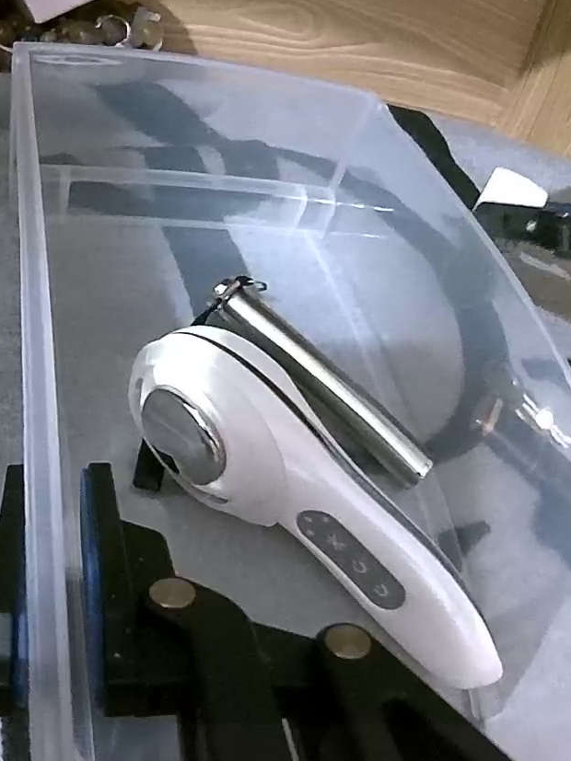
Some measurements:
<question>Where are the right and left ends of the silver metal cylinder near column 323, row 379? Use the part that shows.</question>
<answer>column 424, row 477 and column 217, row 284</answer>
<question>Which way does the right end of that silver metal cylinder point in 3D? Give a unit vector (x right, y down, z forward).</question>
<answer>[0.74, 0.67, -0.04]</answer>
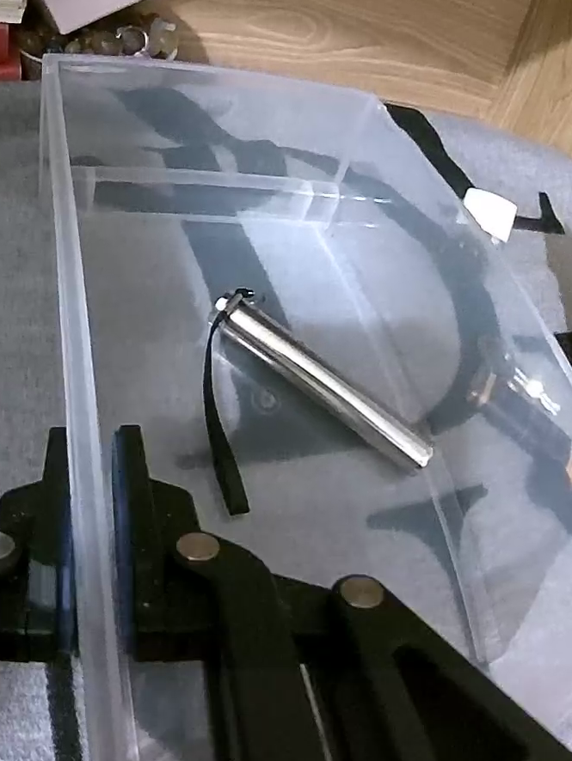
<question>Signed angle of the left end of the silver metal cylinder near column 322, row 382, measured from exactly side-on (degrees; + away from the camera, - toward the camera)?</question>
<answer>-6</answer>
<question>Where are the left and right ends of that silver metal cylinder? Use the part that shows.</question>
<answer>column 215, row 302 and column 426, row 465</answer>
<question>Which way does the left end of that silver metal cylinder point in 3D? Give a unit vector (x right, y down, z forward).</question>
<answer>[-0.80, -0.60, -0.03]</answer>
